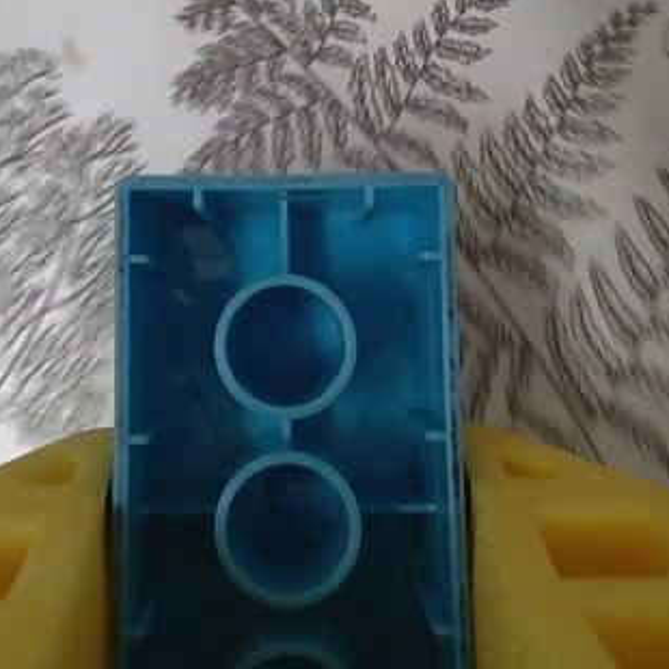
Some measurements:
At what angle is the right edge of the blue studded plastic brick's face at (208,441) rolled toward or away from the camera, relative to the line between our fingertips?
1 deg toward
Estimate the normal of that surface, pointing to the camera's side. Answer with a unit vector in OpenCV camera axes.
(0.04, 0.01, -1.00)
